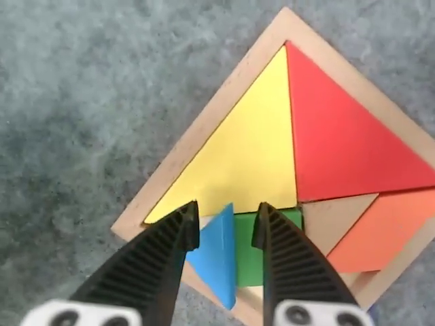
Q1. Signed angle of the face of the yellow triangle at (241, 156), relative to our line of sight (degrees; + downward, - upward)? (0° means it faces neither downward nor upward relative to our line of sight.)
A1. 7

